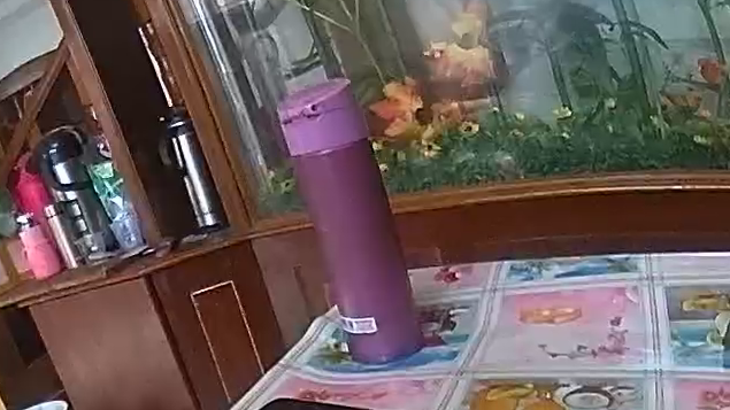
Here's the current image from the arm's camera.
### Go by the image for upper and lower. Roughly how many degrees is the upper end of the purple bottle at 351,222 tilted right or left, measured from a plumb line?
0 degrees.

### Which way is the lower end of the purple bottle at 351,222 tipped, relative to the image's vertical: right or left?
Right.

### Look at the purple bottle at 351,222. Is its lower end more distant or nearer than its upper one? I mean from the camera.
More distant.

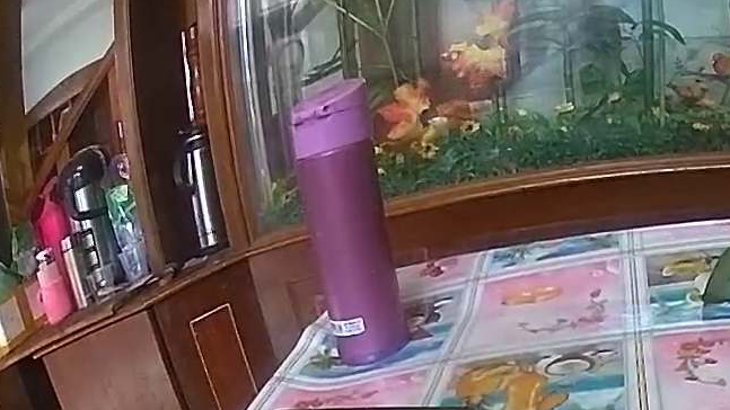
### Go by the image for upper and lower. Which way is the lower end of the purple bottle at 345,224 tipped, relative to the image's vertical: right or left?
Right.

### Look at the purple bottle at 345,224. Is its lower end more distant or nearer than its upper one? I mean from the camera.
More distant.

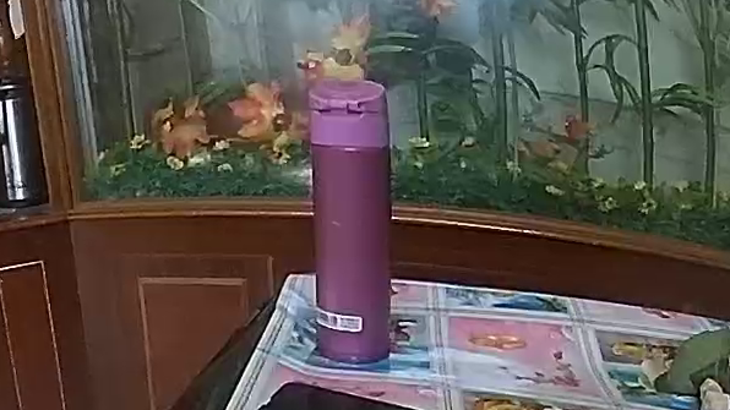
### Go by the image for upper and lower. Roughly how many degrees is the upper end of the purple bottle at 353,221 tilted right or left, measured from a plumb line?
2 degrees left.

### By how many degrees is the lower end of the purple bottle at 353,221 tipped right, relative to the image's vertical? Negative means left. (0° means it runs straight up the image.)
0

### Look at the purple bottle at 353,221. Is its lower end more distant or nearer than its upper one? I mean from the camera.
More distant.

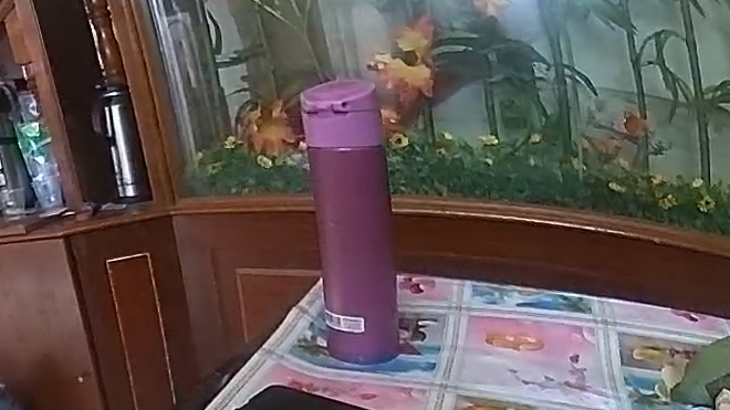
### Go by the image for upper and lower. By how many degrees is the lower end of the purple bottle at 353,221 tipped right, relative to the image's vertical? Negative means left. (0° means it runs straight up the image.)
6

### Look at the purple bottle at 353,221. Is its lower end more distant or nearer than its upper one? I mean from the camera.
More distant.

